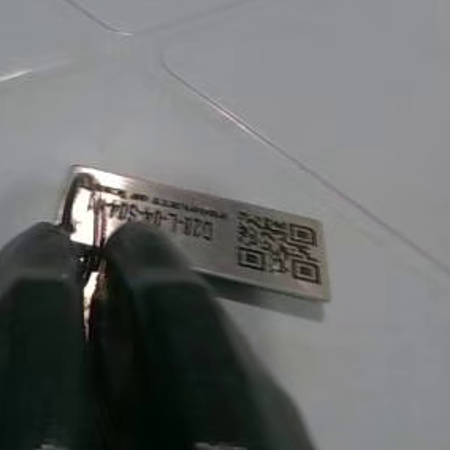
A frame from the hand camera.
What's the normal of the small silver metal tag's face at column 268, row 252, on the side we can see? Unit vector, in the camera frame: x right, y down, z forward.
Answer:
[0.32, -0.57, -0.75]
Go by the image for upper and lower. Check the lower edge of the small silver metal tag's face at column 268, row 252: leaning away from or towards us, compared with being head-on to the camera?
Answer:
towards us
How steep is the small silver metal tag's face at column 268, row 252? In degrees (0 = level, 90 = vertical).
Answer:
4°
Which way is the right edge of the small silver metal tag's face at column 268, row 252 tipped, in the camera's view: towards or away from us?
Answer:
away from us
